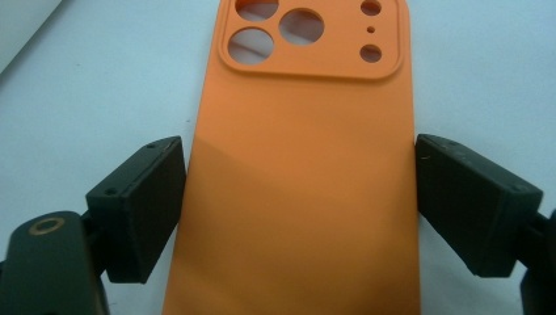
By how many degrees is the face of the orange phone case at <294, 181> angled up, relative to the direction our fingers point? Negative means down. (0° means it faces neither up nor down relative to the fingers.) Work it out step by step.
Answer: Normal (right, down, forward): [-0.05, -0.21, -0.98]
Fingers: [-0.01, -0.31, 0.95]
Result: 30
